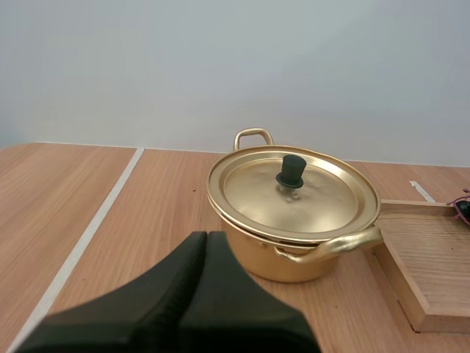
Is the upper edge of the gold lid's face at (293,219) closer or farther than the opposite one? farther
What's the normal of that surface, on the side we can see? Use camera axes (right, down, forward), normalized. x=0.02, y=-0.86, z=-0.51
